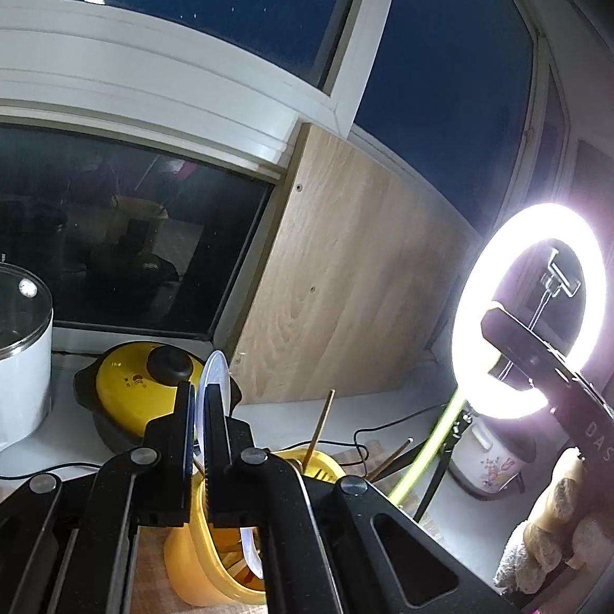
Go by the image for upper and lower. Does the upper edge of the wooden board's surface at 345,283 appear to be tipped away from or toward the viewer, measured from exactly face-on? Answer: Toward
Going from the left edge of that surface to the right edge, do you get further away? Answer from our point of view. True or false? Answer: True
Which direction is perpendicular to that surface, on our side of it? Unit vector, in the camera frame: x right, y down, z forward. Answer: [0.58, 0.44, -0.69]
